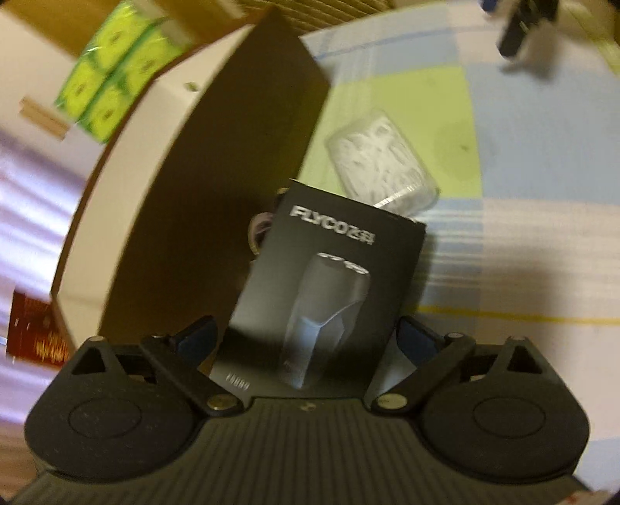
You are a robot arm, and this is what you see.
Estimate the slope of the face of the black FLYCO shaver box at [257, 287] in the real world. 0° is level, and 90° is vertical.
27°

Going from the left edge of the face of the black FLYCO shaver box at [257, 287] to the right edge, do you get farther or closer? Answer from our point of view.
Closer

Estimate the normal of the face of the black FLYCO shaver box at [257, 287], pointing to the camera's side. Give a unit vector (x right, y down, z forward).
x=-0.11, y=-0.18, z=-0.98

